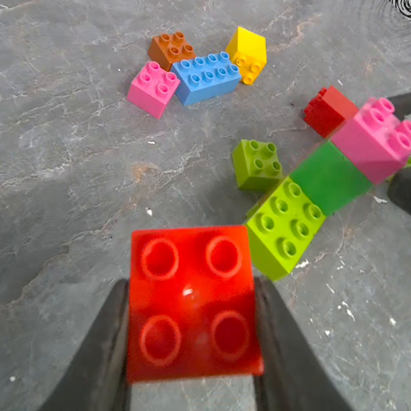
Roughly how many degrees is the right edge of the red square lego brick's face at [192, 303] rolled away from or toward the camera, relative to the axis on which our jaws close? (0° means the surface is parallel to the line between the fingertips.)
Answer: 6 deg away from the camera
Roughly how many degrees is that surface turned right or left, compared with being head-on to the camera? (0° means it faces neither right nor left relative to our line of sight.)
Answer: 6 deg right
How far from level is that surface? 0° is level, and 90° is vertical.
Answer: 20 deg
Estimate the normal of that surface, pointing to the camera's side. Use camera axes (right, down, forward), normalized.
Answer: x=0.14, y=-0.22, z=-0.96
